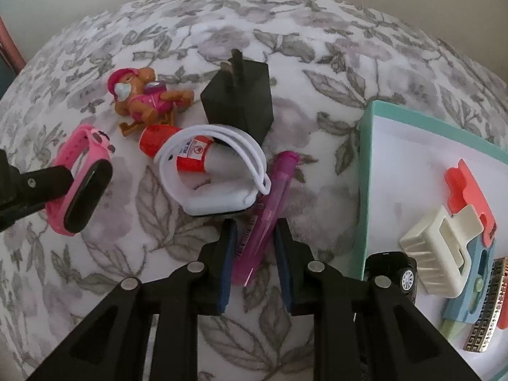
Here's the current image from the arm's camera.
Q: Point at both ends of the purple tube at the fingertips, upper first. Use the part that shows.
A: [292, 151] and [236, 284]
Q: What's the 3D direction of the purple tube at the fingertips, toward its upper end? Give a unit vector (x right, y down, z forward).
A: x=0.39, y=-0.88, z=0.28
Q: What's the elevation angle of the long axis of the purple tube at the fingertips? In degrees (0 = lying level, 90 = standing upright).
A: 0°.
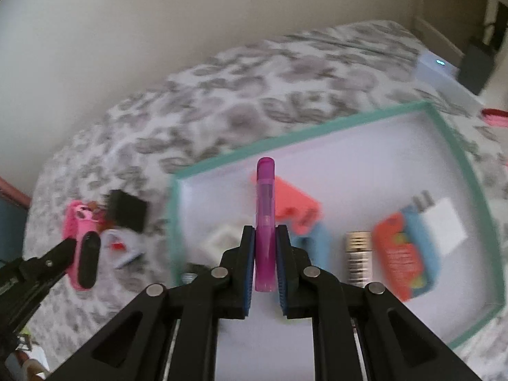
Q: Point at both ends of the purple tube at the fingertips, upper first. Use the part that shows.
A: [266, 157] and [265, 291]
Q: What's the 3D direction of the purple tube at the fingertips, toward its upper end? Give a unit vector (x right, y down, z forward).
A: x=0.04, y=-0.85, z=0.52
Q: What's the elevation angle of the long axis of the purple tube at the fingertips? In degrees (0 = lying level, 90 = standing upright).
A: 9°.
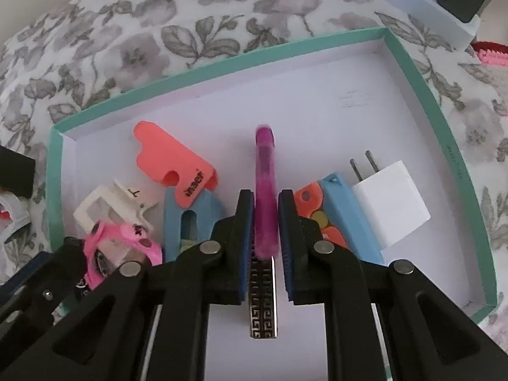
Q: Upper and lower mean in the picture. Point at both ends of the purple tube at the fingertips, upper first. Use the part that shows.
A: [264, 125] and [266, 260]
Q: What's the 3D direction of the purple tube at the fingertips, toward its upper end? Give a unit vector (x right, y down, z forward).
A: x=0.02, y=-0.75, z=0.66
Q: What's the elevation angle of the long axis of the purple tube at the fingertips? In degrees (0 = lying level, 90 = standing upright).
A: 31°.
